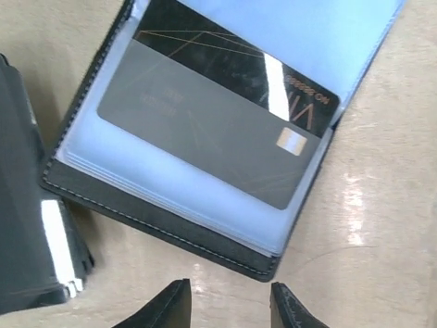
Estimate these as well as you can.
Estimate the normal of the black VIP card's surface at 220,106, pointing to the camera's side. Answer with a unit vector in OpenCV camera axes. [0.08, -0.06, -1.00]
